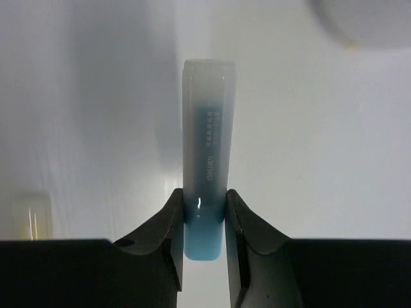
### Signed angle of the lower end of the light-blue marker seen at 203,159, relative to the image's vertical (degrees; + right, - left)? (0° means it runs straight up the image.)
0

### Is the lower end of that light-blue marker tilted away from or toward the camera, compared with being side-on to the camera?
Away.

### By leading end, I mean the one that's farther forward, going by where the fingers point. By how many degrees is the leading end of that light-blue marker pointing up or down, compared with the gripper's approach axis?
Up by 65 degrees.

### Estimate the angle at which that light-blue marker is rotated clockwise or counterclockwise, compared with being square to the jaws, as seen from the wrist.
Clockwise by 1 degree.

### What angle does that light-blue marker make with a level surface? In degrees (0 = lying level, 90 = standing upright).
12 degrees.

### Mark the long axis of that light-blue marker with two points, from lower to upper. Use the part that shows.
204,260 and 203,59

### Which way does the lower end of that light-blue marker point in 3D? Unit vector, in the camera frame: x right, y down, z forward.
[0.00, 0.92, 0.39]

